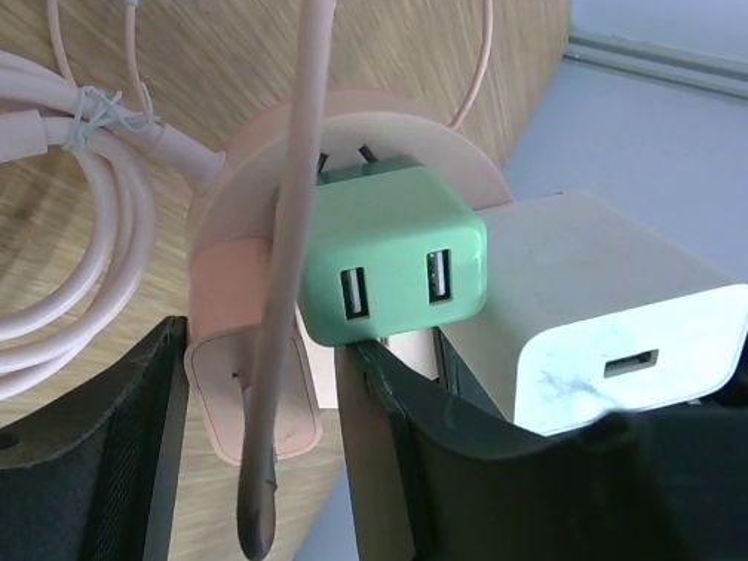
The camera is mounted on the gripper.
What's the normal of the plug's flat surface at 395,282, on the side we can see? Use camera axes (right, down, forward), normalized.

[0.21, 0.48, -0.85]

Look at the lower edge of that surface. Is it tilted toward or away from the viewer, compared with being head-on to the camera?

away from the viewer

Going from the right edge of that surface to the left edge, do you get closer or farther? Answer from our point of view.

closer

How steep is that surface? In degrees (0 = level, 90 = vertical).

48°

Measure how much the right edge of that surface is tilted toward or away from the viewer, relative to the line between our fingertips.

3° away from the viewer

